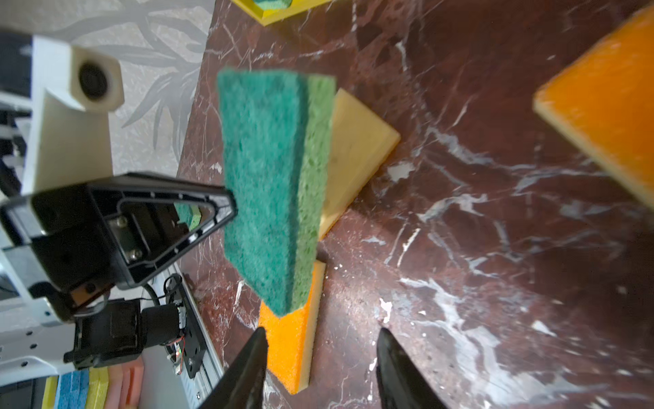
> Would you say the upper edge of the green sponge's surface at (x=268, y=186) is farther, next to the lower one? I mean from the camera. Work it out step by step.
Normal (right, down, forward): [-0.67, 0.17, -0.72]
Result: No.
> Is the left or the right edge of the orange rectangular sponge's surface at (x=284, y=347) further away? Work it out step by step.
Normal (right, down, forward): [-0.65, -0.10, -0.75]
Result: The left edge.
